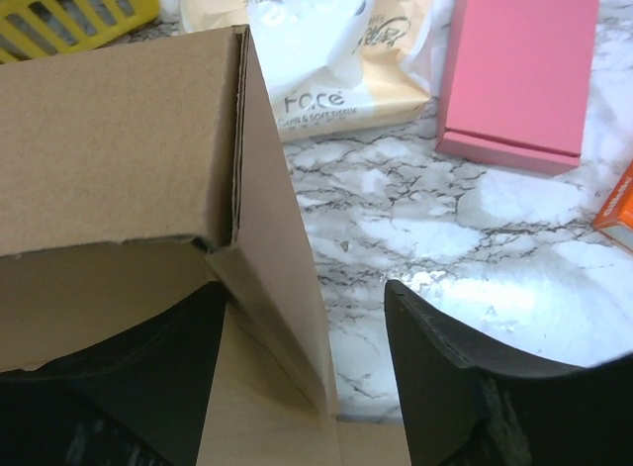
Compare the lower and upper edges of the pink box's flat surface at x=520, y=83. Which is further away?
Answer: Upper
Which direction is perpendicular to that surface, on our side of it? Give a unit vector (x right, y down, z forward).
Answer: [-0.04, -0.16, -0.99]
